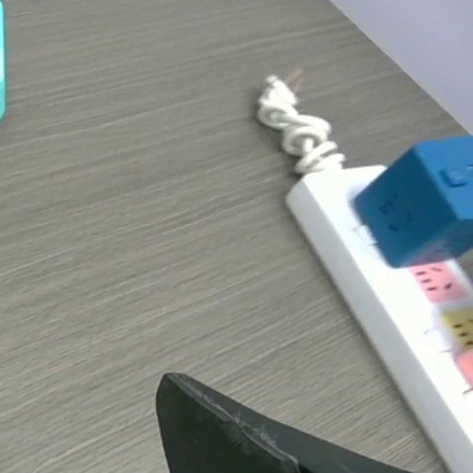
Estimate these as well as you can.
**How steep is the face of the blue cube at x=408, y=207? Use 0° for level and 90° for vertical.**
88 deg

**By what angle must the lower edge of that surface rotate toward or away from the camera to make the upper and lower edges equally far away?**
Turn it toward the camera by 5 deg

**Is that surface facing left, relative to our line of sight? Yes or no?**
Yes

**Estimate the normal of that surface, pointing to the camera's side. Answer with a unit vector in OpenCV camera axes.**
x=-0.81, y=0.10, z=-0.57

